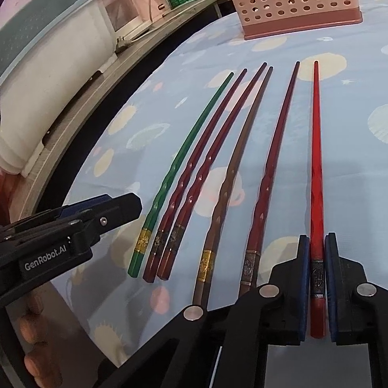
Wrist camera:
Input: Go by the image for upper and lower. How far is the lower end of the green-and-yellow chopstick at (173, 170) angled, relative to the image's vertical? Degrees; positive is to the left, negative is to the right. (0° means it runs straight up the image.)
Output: 27
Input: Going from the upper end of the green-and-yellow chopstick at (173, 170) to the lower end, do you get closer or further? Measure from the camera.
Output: Closer.
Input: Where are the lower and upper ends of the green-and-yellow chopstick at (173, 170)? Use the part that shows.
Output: (131, 276) and (233, 73)
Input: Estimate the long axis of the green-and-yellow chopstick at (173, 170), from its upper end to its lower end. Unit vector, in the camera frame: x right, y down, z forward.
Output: [-0.38, 0.86, -0.35]
